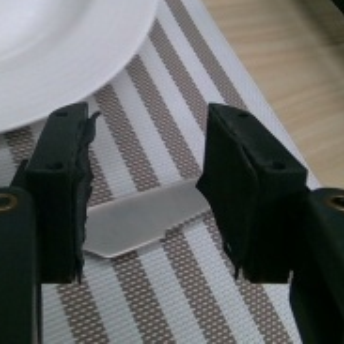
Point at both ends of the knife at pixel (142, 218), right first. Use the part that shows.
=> (202, 192) and (81, 244)
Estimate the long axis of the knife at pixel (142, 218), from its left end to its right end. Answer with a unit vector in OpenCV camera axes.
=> [0.80, -0.31, 0.52]
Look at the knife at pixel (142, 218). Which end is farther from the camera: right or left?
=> the right end
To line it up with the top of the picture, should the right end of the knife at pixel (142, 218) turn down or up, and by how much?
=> turn it 23° down
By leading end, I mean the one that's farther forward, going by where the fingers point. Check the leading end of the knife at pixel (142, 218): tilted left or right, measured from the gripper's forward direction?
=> right
